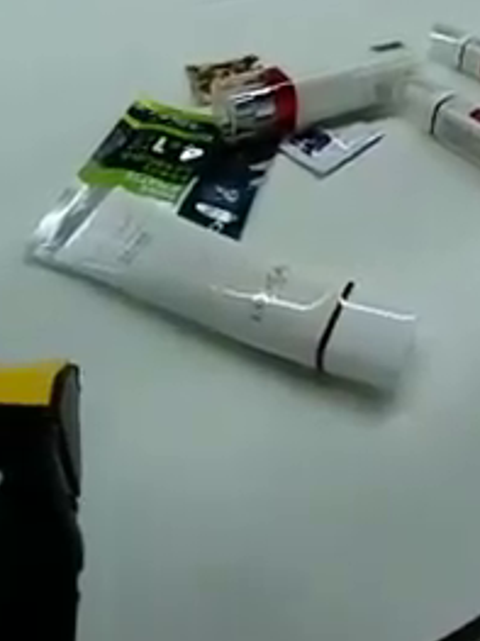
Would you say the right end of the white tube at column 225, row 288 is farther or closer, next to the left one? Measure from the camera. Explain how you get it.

Ends: right column 407, row 358; left column 51, row 200
Axis, left to right (right, down, forward): x=0.82, y=0.36, z=-0.44
Result: closer

